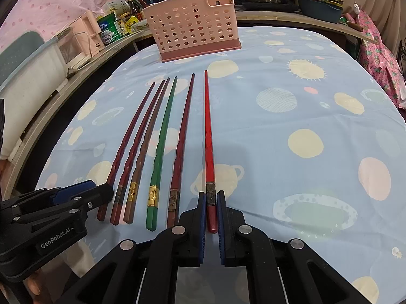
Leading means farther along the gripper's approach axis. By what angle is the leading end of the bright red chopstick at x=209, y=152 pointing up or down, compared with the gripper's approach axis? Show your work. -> Ends: upper x=205, y=70; lower x=212, y=233
Axis, lower to upper (right, down, forward): x=-0.01, y=-0.78, z=0.62
Fingers: x=0.05, y=-0.23, z=0.97
Result: Up by 38°.
